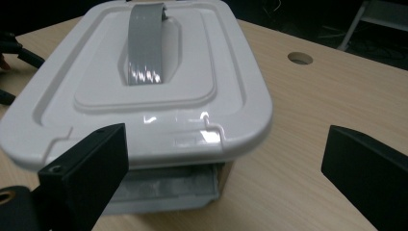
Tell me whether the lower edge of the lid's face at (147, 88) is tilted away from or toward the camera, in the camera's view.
Toward.

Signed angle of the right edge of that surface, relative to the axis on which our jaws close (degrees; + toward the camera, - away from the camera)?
1

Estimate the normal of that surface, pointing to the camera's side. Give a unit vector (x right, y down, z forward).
x=0.00, y=-0.69, z=-0.72

